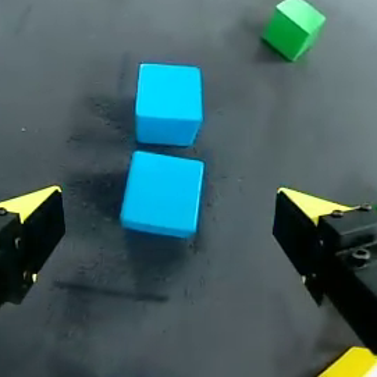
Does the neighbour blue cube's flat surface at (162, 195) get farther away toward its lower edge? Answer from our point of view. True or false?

false

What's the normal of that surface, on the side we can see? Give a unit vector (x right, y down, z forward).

[0.15, -0.24, -0.96]

